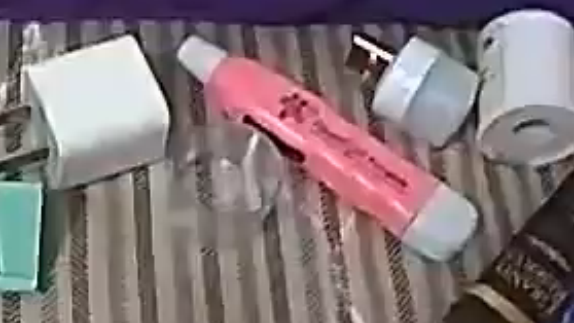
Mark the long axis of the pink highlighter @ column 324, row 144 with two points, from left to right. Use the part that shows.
column 181, row 43 and column 468, row 244

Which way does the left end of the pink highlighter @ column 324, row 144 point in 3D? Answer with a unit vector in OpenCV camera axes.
[-0.81, -0.58, 0.12]

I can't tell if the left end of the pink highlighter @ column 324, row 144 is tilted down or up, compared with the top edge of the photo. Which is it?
Up

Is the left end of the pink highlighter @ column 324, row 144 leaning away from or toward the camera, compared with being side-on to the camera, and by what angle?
Away from the camera by 6°

